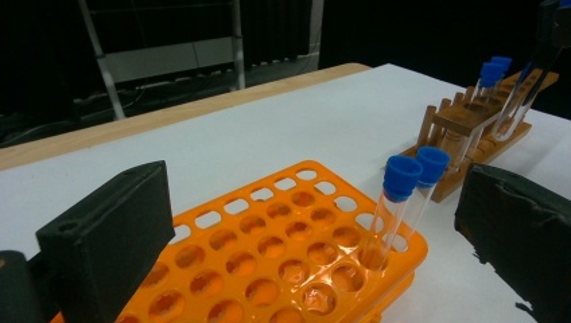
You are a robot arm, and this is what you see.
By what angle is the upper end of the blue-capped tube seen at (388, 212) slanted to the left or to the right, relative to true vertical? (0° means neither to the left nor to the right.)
0°
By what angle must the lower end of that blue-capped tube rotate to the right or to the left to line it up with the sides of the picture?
Turn it 19° right
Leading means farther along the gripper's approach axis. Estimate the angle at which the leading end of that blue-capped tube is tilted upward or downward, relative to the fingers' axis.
71° down
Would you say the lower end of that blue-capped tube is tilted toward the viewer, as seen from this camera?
No
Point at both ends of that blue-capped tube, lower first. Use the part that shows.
(368, 268) and (407, 157)
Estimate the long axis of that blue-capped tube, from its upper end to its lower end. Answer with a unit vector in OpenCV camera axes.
[-0.02, 0.79, 0.61]
